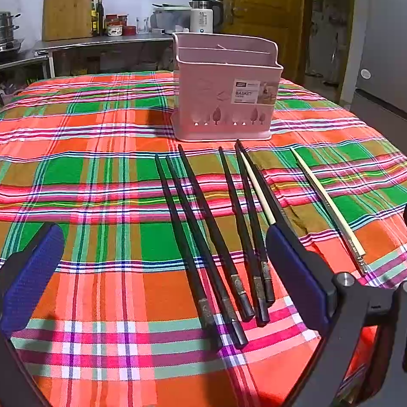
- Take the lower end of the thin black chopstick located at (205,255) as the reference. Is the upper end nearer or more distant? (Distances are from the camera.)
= more distant
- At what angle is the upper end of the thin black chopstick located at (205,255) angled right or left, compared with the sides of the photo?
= 21 degrees left
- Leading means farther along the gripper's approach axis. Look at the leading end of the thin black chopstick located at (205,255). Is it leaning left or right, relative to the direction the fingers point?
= left
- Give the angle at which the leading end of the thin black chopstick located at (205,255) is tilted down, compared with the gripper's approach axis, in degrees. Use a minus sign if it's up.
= -15
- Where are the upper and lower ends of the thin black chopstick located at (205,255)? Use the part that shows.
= (167,159) and (242,349)
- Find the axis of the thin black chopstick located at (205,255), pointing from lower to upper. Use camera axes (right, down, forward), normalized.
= (-0.31, -0.65, 0.70)
